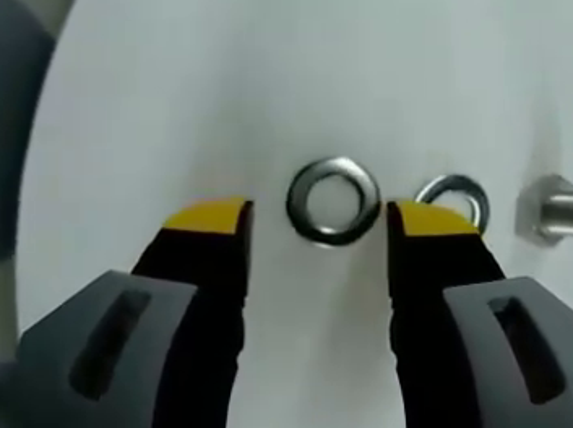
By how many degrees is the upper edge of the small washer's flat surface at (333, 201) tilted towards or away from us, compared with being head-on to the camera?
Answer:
towards by 5 degrees
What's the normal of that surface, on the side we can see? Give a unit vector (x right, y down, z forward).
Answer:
x=-0.09, y=0.13, z=-0.99
